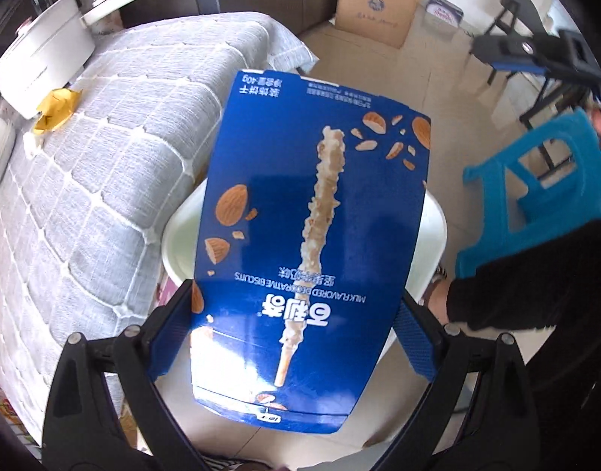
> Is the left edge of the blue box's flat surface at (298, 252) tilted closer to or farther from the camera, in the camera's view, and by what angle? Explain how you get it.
Normal (right, down, forward): (0.01, 0.10, -0.99)
Result: 0°
